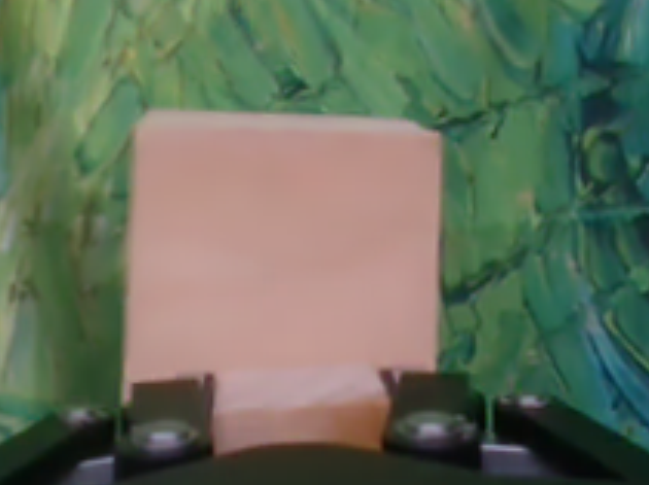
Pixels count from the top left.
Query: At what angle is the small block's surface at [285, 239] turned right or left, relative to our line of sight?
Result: 3° right
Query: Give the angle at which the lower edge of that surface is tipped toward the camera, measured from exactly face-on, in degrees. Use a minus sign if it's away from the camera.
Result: -7
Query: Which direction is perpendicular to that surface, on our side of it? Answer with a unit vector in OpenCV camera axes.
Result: [0.09, 0.12, -0.99]
